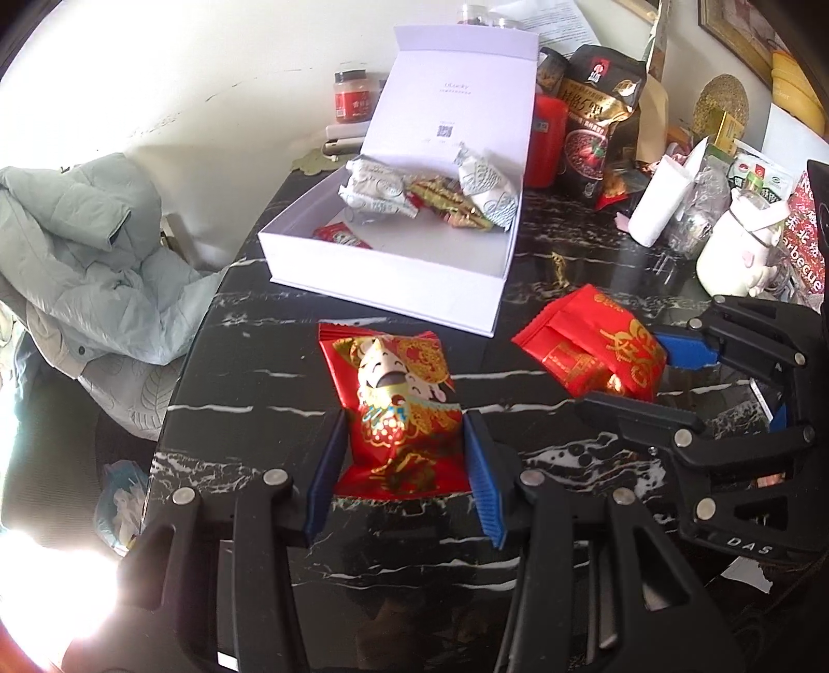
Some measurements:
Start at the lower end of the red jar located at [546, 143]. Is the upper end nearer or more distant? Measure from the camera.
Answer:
Nearer
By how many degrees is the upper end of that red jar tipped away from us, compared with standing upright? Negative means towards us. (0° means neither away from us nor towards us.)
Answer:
-1
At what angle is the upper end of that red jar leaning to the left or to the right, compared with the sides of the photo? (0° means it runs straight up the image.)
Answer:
Right by 9°
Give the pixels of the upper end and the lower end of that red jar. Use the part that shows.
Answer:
[553, 96] and [538, 190]
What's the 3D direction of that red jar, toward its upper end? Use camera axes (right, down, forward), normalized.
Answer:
x=-0.01, y=-0.62, z=-0.78
